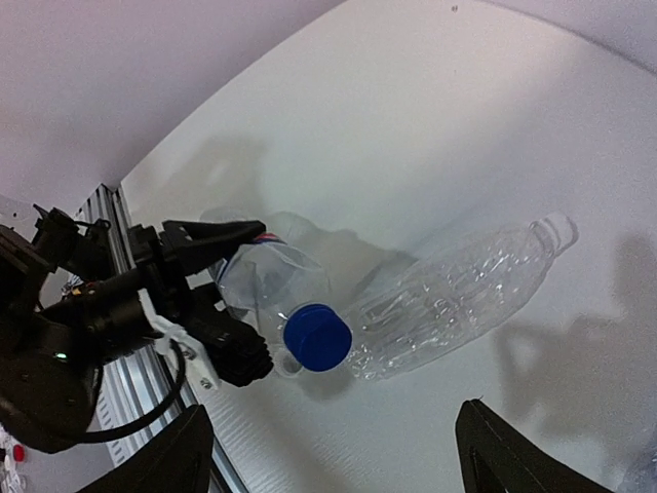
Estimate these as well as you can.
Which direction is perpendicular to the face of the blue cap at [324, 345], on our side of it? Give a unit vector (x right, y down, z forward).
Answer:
[0.35, 0.08, -0.93]
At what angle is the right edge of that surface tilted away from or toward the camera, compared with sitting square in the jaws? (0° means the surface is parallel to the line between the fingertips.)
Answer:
21 degrees away
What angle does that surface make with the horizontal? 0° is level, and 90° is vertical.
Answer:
52 degrees
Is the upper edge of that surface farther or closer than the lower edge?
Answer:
closer
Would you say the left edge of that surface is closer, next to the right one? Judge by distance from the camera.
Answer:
yes
